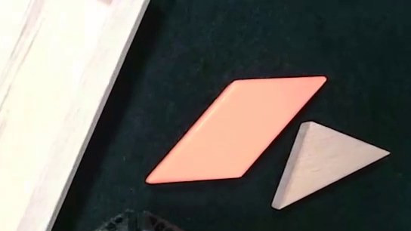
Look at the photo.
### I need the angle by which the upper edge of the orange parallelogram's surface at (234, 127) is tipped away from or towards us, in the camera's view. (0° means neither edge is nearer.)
Away by 2 degrees

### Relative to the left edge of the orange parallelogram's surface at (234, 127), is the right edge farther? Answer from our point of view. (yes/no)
Yes

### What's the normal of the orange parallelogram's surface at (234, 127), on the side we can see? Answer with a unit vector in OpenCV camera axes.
[0.19, -0.07, -0.98]

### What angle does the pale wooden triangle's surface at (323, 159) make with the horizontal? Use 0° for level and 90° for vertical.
3 degrees

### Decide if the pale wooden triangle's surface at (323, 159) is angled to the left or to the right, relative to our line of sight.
Right

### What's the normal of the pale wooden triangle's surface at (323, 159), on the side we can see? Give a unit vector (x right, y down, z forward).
[0.16, -0.08, -0.98]

